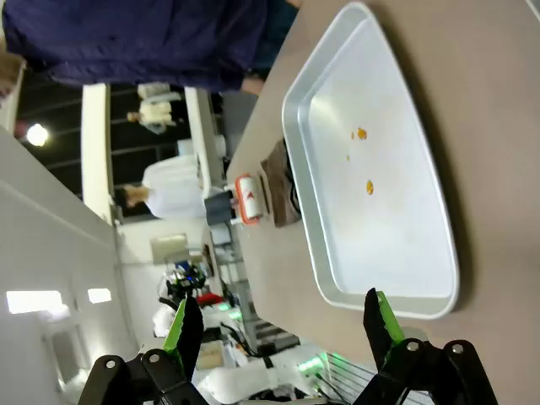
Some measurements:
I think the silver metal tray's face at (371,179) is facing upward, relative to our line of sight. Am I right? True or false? false
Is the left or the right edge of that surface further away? the left edge
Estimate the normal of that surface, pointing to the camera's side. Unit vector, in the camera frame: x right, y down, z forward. x=-0.94, y=0.15, z=-0.30
